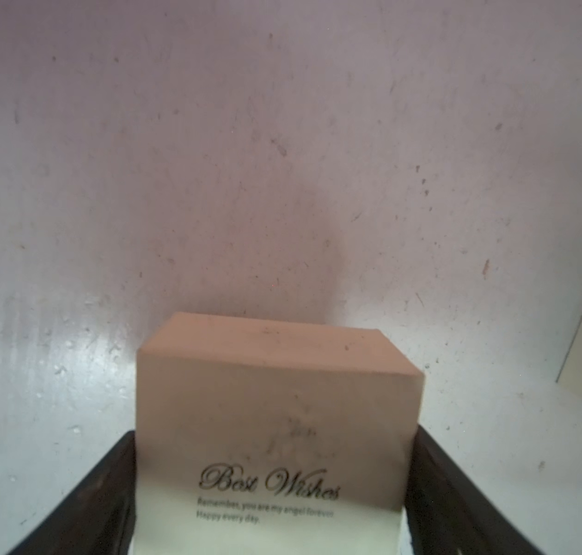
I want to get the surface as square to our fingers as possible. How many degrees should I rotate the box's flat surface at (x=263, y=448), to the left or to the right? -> turn it left by 1 degree
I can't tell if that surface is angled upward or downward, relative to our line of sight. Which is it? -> down
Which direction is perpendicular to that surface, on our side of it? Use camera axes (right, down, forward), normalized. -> [0.11, 0.13, -0.99]
